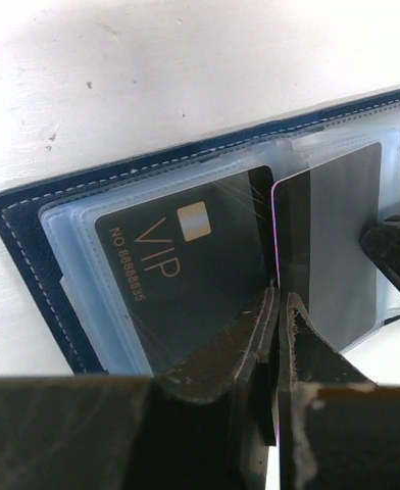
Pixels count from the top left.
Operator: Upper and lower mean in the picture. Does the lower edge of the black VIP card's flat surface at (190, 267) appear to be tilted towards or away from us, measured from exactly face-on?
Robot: away
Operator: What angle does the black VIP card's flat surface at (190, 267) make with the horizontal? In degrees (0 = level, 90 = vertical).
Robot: 3 degrees
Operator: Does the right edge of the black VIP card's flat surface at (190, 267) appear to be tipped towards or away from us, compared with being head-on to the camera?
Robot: away
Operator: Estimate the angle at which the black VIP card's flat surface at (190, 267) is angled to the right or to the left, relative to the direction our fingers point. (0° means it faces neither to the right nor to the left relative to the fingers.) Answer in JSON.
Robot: {"direction": "right", "degrees": 31}
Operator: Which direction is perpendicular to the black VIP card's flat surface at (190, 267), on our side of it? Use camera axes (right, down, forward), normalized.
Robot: [0.29, 0.37, -0.88]
